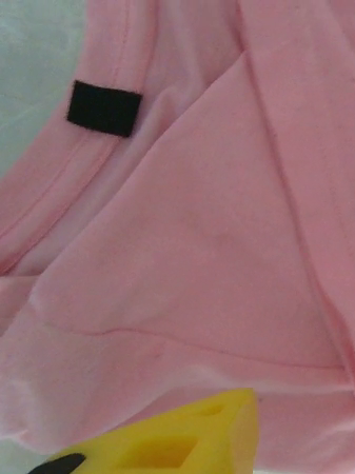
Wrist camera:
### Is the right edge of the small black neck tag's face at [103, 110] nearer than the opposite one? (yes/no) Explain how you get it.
Normal (right, down, forward): [-0.17, 0.02, -0.99]
Result: yes

